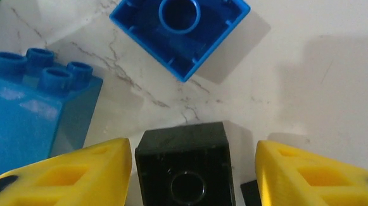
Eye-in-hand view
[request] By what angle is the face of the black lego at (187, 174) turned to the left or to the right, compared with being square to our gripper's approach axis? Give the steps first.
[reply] Normal (right, down, forward): x=-0.06, y=0.29, z=-0.95
Fingers: x=0.04, y=-0.58, z=0.82
Result: to the left by 1°
